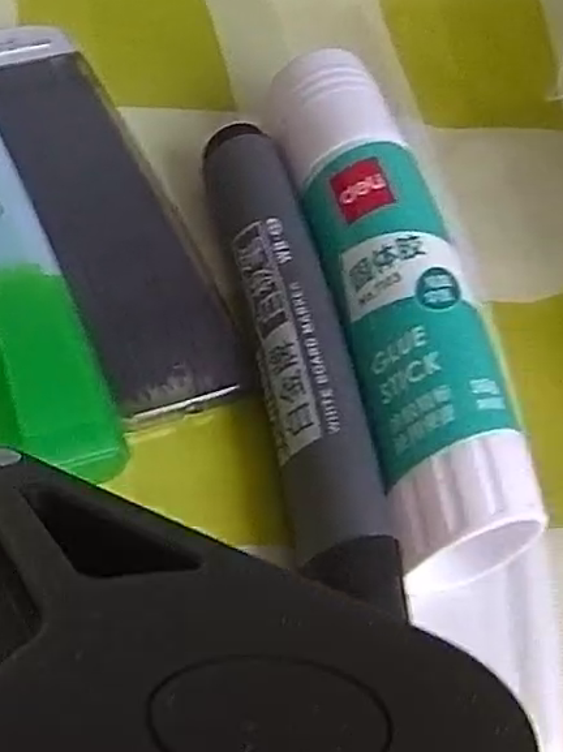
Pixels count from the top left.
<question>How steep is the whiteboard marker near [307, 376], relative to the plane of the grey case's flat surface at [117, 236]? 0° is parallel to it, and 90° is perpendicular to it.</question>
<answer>0°.</answer>
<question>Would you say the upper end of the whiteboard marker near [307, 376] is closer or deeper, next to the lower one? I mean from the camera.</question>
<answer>Deeper.</answer>
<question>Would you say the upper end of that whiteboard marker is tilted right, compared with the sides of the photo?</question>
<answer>No.</answer>
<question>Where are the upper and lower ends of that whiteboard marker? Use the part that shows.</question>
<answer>[226, 126] and [356, 633]</answer>
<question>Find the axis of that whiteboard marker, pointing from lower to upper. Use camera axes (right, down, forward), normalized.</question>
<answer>x=-0.26, y=-0.84, z=0.47</answer>
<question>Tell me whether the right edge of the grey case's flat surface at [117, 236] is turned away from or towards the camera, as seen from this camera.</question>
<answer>Away.</answer>
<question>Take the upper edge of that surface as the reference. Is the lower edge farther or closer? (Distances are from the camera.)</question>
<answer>Closer.</answer>
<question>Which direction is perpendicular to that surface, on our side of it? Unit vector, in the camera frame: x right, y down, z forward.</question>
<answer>x=0.38, y=-0.54, z=-0.75</answer>
